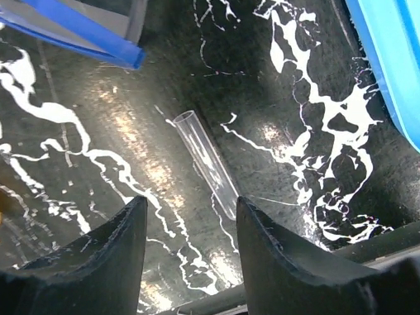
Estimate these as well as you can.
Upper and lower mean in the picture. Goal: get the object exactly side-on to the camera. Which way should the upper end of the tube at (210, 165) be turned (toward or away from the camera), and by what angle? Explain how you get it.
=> Ends: upper (182, 113); lower (238, 218)
Axis, lower to upper (right, down, forward): [-0.43, -0.81, -0.39]
Result: Turn it 25 deg away from the camera.
